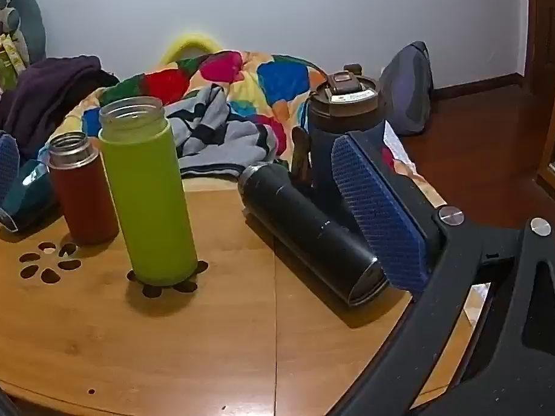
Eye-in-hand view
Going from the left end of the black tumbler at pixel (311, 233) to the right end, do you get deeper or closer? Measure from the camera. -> Closer.
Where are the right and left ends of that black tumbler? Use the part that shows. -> (378, 294) and (245, 169)
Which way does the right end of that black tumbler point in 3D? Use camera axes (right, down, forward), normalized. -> x=0.50, y=0.51, z=-0.70
